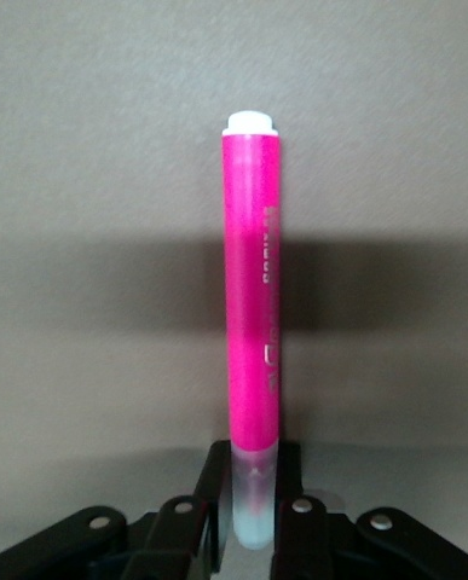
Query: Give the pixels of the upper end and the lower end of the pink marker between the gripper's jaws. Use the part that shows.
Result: column 250, row 111 and column 254, row 548
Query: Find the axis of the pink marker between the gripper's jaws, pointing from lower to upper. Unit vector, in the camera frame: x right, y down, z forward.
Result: x=-0.02, y=-0.96, z=-0.26
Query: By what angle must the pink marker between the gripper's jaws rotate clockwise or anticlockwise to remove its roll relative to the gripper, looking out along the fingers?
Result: turn it 2 degrees anticlockwise
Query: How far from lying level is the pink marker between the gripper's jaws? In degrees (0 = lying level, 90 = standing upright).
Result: 2 degrees
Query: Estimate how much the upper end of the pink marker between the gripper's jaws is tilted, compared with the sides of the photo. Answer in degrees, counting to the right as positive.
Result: 0
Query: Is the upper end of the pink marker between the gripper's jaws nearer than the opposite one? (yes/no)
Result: yes
